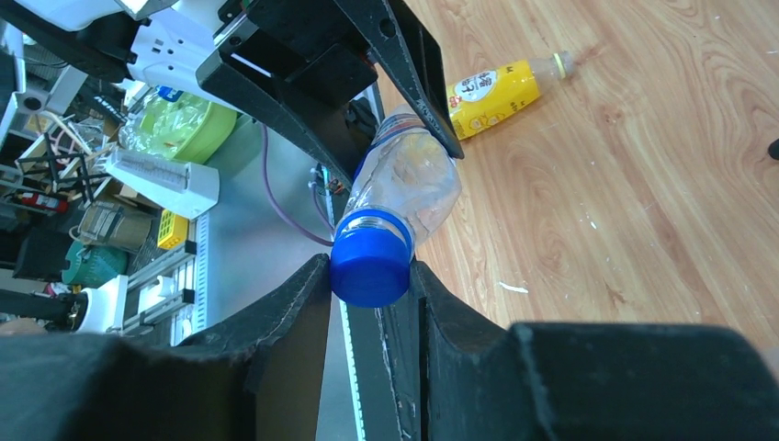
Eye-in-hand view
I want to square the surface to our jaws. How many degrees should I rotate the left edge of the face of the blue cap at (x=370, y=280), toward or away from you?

turn it 2 deg away from me

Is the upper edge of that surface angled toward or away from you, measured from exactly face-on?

toward

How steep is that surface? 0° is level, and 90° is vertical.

61 deg

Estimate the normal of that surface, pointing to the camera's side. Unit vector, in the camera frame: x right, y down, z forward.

(0.03, 0.54, -0.84)

